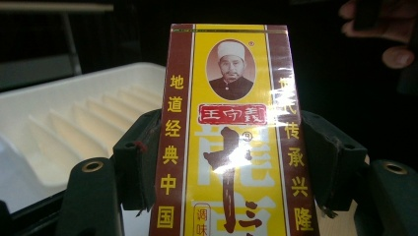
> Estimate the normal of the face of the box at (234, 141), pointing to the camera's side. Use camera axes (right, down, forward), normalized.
[-0.01, -0.40, -0.92]
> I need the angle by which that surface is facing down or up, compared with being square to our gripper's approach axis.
41° up
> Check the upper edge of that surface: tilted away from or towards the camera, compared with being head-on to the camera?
away
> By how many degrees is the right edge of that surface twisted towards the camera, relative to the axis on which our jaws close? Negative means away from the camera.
1
